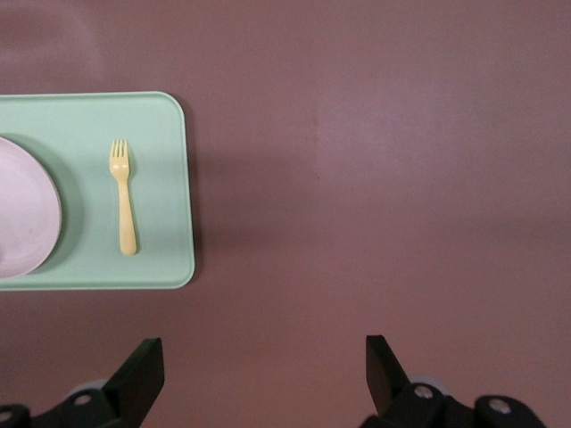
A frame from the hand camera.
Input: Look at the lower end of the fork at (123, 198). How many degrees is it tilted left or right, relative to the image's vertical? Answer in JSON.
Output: {"direction": "right", "degrees": 6}
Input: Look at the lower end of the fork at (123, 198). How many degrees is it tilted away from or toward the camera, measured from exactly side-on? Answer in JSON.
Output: {"direction": "away", "degrees": 8}
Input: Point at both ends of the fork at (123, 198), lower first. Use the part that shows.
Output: (129, 255) and (117, 139)
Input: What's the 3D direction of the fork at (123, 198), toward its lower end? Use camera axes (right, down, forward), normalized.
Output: (0.01, 0.98, 0.20)
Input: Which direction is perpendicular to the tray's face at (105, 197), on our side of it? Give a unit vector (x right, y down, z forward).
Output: (-0.02, 0.19, -0.98)
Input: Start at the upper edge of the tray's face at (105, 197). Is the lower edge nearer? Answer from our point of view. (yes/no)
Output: No.
